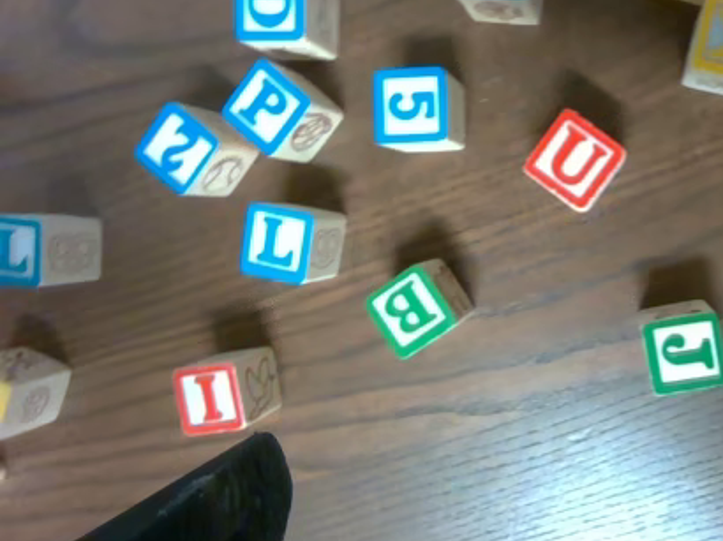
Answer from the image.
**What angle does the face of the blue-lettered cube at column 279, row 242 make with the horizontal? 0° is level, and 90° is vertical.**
1°

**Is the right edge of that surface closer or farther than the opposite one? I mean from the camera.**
closer

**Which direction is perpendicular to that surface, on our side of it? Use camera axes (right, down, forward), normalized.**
(-0.42, 0.08, -0.90)

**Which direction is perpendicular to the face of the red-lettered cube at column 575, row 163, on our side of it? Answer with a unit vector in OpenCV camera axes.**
(-0.42, 0.09, -0.90)

